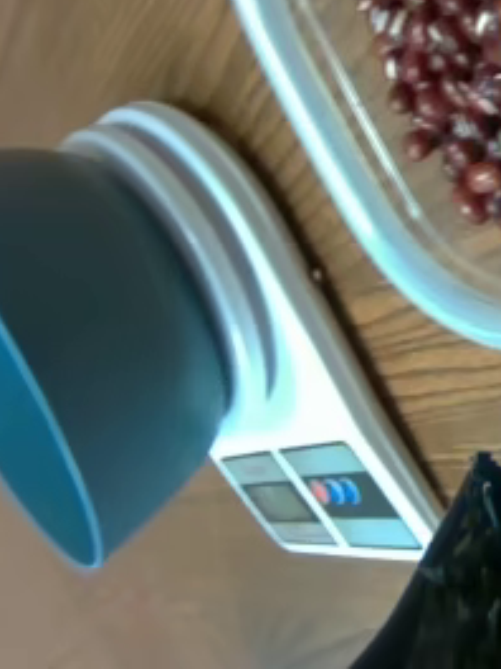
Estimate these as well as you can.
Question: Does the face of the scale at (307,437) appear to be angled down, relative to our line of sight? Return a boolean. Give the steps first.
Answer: Normal (right, down, forward): (-0.76, 0.52, -0.38)
Result: true

